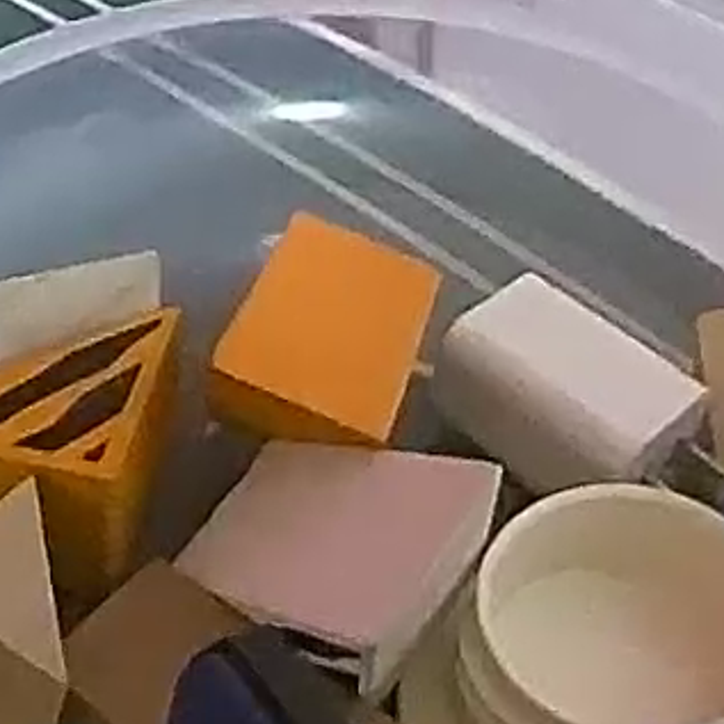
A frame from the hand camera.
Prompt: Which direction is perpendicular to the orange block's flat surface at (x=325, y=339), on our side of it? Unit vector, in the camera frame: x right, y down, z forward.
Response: [0.28, -0.71, -0.65]

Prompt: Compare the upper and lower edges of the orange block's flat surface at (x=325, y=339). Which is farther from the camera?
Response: the upper edge

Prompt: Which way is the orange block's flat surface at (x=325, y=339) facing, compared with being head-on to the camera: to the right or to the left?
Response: right

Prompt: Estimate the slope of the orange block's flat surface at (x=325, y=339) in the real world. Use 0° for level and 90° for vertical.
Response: 10°

